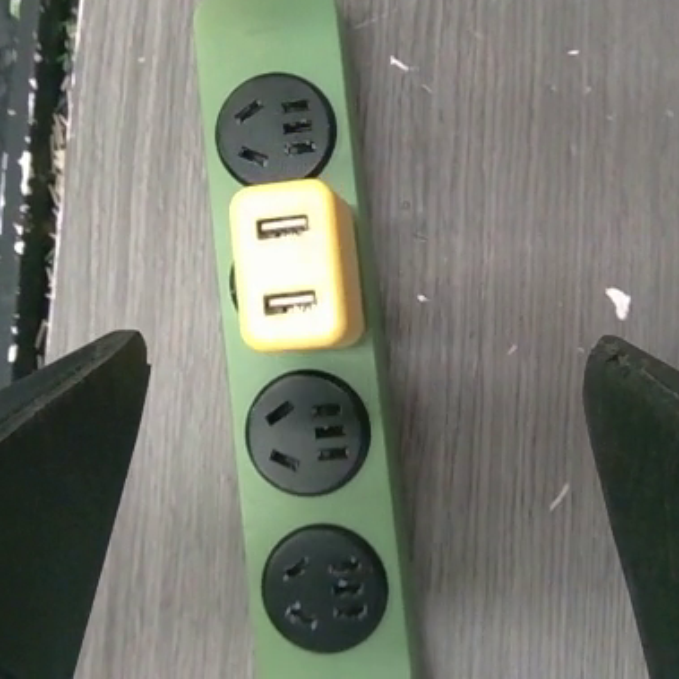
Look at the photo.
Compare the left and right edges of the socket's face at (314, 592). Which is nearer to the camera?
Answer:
The right edge
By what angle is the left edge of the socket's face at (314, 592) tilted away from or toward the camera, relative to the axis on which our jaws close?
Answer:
Away from the camera by 6°
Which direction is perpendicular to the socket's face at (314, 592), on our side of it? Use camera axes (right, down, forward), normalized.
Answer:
(-0.14, 0.02, -0.99)
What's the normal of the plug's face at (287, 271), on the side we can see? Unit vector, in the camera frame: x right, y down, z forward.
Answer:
(-0.14, 0.01, -0.99)
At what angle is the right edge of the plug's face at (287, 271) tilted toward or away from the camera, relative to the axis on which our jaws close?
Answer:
Toward the camera by 6°
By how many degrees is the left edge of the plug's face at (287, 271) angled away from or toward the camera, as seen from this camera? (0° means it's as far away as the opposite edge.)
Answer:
Away from the camera by 12°
